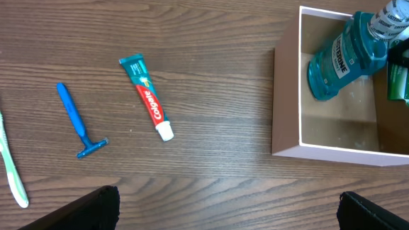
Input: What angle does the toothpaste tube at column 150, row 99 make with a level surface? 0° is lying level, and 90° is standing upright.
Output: 4 degrees
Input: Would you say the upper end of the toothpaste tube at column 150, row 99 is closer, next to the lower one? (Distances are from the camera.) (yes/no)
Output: no
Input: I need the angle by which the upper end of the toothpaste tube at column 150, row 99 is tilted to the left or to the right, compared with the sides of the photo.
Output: 24 degrees to the left
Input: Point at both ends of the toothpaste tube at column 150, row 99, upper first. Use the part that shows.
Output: column 130, row 55 and column 168, row 140
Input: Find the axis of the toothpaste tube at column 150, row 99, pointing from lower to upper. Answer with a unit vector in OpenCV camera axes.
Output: x=-0.43, y=-0.85, z=0.29
